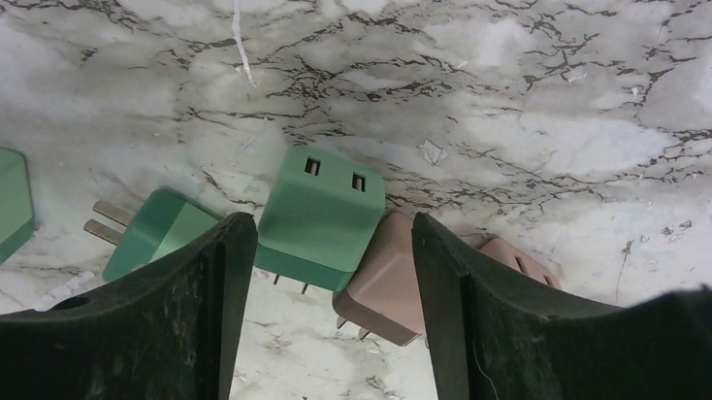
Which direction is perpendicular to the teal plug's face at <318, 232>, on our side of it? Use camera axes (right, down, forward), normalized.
x=0.06, y=0.42, z=-0.90
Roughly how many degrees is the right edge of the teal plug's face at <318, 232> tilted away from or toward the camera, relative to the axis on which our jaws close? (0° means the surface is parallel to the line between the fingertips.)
2 degrees away from the camera.
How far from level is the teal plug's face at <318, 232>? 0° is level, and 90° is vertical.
12 degrees.
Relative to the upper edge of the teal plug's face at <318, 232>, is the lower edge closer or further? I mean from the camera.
Further.
